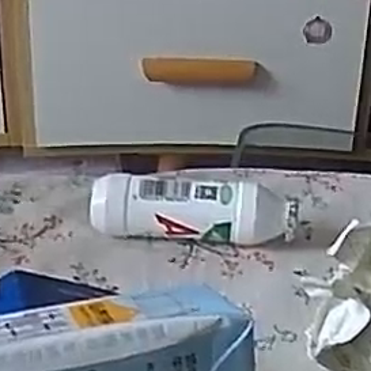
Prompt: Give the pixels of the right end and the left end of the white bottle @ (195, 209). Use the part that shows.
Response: (300, 216) and (90, 205)

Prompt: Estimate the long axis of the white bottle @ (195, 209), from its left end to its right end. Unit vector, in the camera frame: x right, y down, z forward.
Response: [1.00, 0.06, -0.03]

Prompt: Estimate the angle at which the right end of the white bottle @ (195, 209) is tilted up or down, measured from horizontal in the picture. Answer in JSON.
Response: {"direction": "down", "degrees": 3}

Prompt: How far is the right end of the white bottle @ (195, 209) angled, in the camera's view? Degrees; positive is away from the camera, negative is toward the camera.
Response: -1

